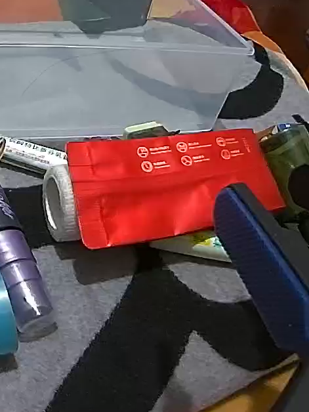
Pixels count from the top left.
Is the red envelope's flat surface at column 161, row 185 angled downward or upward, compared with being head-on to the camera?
up

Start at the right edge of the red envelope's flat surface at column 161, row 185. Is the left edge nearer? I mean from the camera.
yep

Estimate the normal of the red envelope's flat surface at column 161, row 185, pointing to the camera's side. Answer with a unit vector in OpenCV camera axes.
[0.41, -0.34, -0.84]

